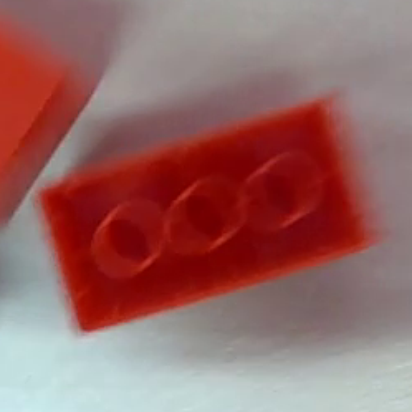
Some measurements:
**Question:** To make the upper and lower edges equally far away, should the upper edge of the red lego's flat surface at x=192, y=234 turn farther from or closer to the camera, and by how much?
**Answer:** 0 degrees

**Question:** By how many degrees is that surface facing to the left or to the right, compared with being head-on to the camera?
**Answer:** To the left by 4 degrees

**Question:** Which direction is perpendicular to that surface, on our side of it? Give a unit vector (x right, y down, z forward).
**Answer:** [-0.05, -0.03, -1.00]

